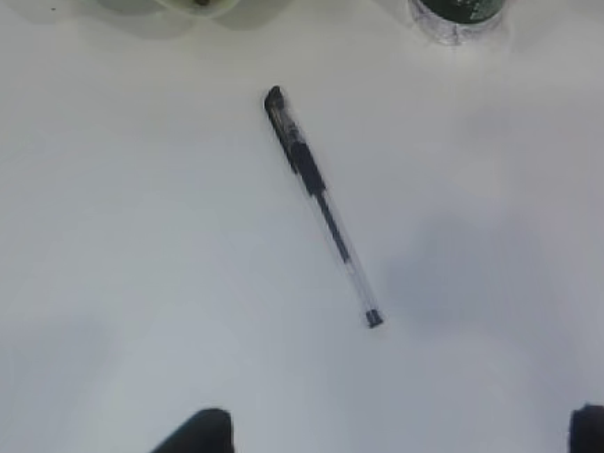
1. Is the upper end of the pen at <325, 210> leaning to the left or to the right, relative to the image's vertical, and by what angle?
26 deg left
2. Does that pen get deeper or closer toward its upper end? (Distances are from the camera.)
deeper
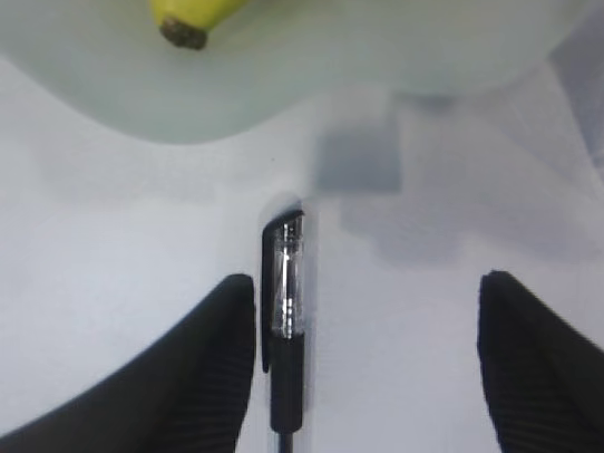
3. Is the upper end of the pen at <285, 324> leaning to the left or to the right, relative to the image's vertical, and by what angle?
2 deg left
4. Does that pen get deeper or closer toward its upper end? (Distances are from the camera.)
closer
